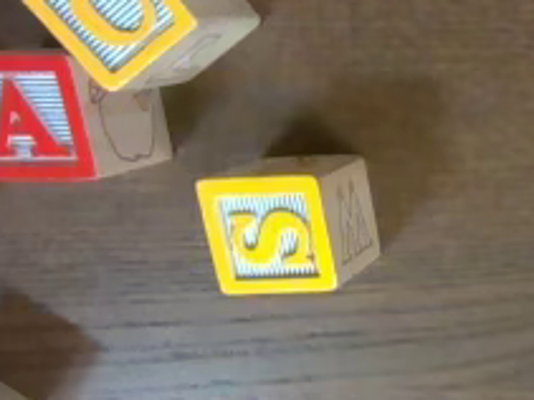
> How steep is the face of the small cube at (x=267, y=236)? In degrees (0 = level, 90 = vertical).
1 degree
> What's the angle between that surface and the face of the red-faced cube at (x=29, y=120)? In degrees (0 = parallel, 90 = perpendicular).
2 degrees
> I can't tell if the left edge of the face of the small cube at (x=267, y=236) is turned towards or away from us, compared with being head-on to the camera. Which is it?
away from us
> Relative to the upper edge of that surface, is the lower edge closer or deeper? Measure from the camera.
deeper
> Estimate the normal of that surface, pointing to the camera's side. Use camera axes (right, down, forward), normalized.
(-0.46, 0.26, -0.85)
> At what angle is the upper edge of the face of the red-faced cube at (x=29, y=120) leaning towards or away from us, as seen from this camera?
towards us by 12 degrees
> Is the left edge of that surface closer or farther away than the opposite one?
farther away
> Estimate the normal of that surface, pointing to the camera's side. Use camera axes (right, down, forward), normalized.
(-0.45, 0.22, -0.86)
